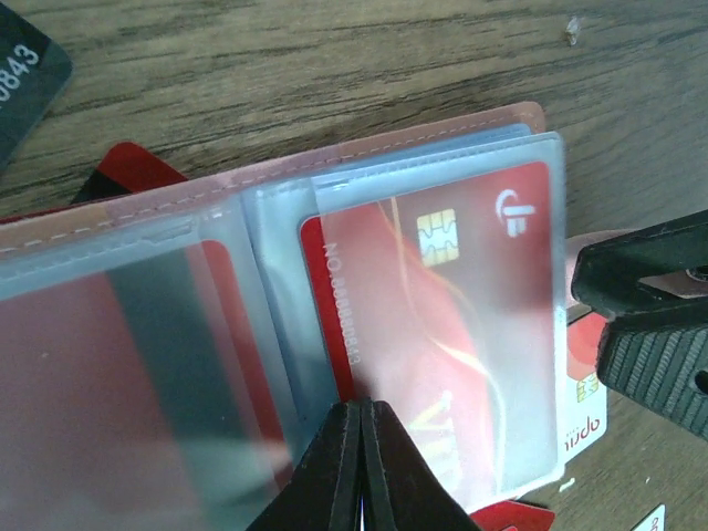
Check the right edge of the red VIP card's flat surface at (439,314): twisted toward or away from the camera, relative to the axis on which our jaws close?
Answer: away from the camera
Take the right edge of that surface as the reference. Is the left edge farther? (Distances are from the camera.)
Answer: no
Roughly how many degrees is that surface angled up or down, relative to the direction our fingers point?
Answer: up by 7°
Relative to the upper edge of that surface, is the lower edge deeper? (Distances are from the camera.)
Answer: yes
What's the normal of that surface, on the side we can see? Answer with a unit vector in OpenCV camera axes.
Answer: [0.26, 0.28, -0.93]
